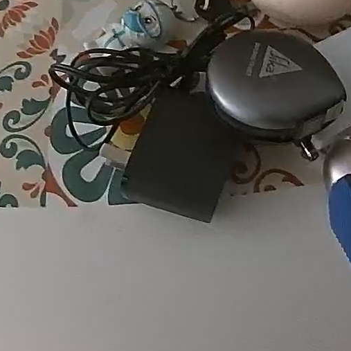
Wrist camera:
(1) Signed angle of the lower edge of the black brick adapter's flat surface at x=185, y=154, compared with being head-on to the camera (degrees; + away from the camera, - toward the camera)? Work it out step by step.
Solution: Normal (right, down, forward): x=-0.05, y=-0.20, z=-0.98
Result: -15
